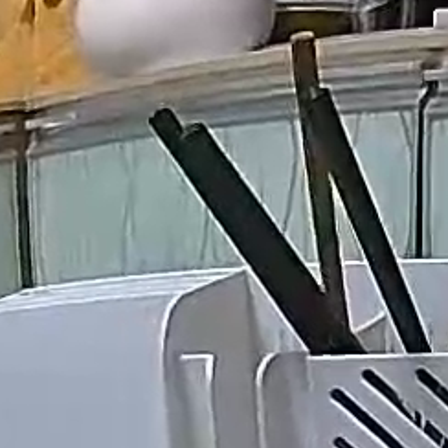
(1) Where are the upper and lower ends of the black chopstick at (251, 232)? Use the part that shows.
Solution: (163, 105) and (341, 360)
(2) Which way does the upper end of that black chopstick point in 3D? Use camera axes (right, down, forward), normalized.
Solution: x=-0.57, y=-0.82, z=0.06
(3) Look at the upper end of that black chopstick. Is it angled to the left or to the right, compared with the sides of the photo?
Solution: To the left.
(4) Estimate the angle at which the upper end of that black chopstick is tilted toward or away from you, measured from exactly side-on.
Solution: 3° away from me.
